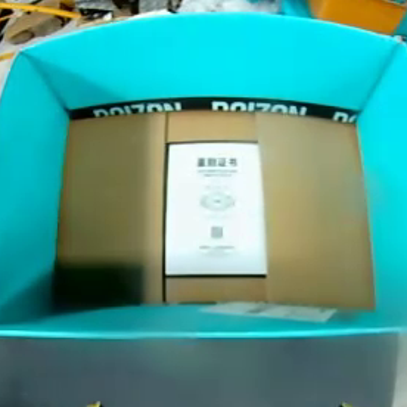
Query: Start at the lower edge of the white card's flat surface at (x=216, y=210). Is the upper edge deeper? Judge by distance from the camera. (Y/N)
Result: Y
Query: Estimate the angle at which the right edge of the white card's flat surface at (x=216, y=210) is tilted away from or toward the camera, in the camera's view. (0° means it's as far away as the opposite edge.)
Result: 1° toward the camera.
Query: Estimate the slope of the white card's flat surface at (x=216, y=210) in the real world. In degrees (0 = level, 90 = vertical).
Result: 0°.
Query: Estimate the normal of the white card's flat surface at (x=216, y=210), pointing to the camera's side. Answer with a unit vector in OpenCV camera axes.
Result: x=-0.05, y=-0.29, z=-0.95
